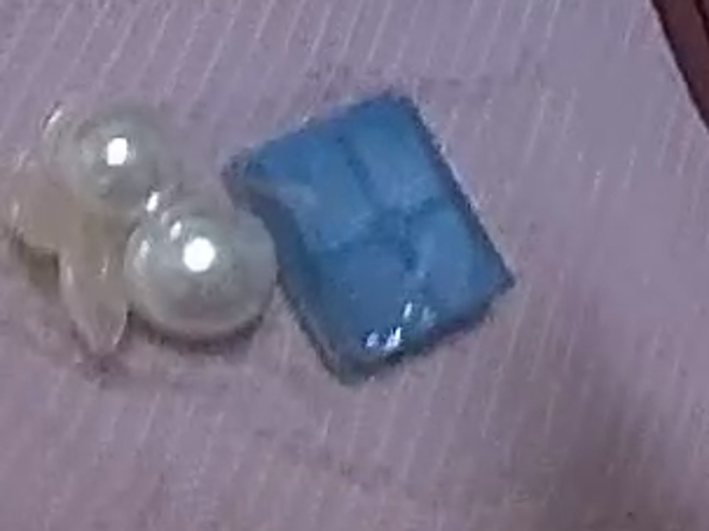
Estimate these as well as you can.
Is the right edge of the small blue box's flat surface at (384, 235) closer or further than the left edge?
Further.

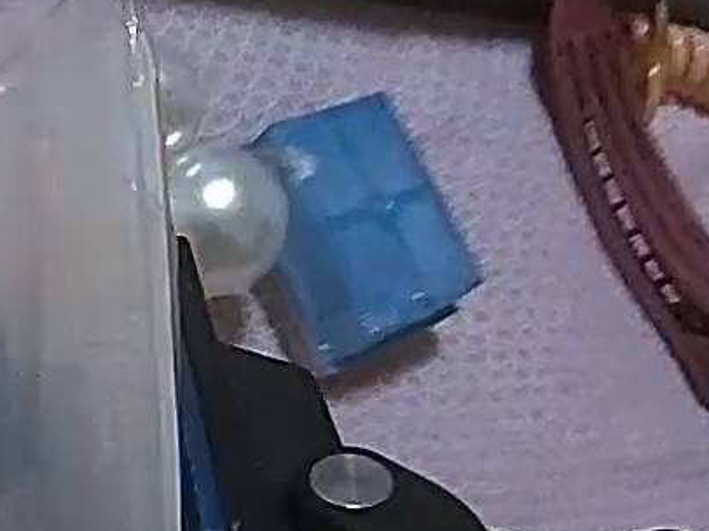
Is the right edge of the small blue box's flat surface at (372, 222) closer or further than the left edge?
Further.

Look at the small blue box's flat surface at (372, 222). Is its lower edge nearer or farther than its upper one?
Nearer.

